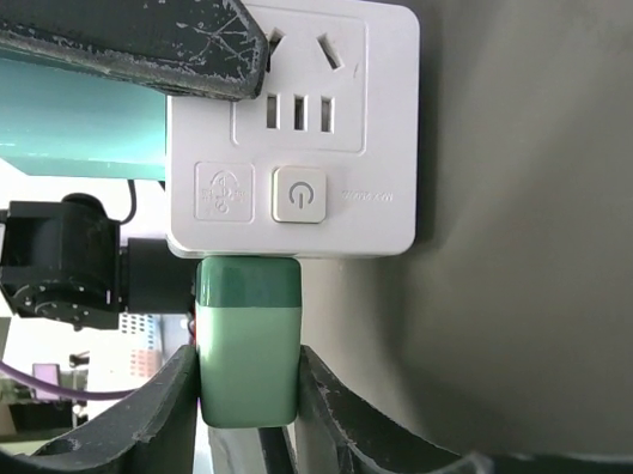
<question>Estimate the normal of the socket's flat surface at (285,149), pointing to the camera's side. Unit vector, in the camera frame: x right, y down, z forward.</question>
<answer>x=0.24, y=-0.02, z=-0.97</answer>
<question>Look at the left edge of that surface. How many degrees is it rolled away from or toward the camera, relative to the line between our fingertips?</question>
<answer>toward by 6°</answer>
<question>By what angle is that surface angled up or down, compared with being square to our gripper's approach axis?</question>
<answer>up by 45°</answer>
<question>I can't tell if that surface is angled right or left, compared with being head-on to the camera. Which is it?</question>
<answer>right</answer>
